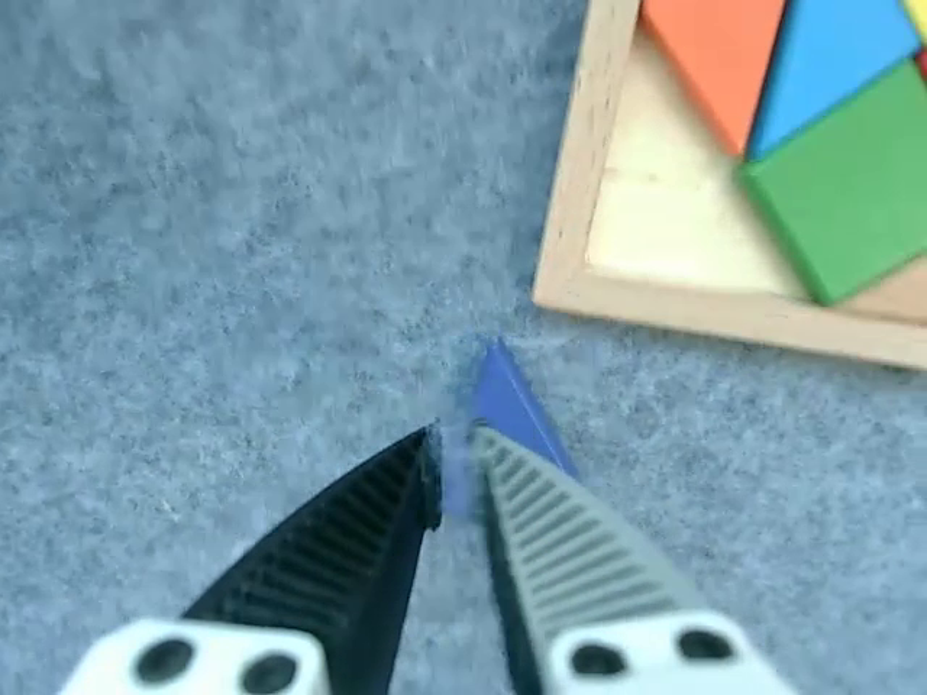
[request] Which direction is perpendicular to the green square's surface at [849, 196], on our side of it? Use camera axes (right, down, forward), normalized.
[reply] [-0.08, 0.29, -0.95]
